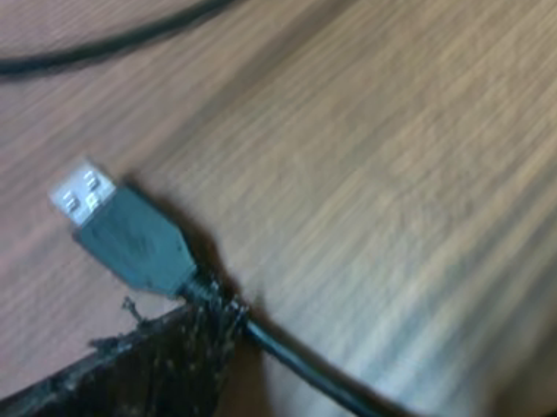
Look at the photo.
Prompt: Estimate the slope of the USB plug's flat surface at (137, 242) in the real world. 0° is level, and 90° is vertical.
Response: 3°

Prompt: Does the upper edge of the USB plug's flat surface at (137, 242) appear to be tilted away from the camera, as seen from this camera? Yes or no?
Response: Yes

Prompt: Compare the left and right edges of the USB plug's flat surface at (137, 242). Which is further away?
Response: Left

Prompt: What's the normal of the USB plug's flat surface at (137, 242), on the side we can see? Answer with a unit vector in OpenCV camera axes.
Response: x=-0.37, y=-0.31, z=-0.88

